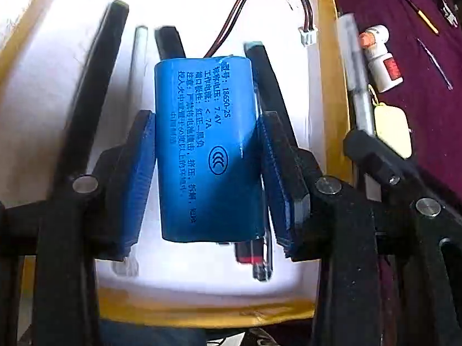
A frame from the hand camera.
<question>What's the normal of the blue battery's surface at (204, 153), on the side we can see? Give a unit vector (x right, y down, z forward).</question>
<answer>[0.00, 0.07, -1.00]</answer>
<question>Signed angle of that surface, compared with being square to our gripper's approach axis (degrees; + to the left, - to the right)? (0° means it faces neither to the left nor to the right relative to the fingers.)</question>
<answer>6</answer>
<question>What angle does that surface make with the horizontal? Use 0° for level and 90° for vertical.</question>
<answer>38 degrees</answer>
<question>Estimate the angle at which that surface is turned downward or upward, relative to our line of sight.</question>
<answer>Down by 1 degree</answer>
